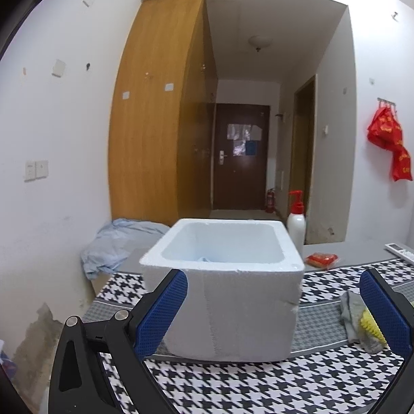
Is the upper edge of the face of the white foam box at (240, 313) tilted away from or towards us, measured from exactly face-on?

towards

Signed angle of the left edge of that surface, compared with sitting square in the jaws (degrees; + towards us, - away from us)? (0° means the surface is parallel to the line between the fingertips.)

7

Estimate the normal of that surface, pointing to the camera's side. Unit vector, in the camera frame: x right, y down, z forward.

x=-0.18, y=0.23, z=-0.96

